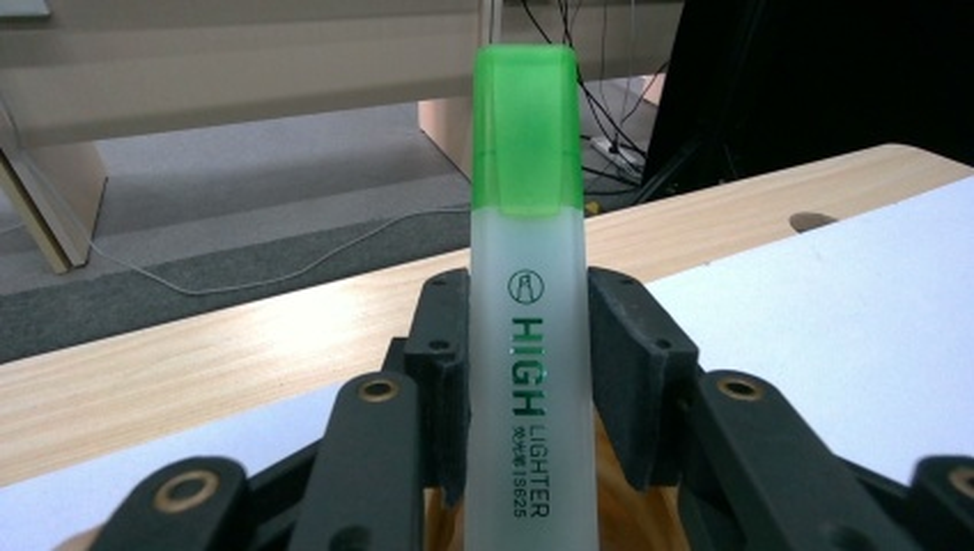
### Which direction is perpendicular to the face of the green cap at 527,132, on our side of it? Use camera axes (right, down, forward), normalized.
x=-0.01, y=-0.22, z=-0.98

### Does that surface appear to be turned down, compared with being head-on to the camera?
Nope.

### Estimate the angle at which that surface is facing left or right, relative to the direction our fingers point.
Left by 1 degree.

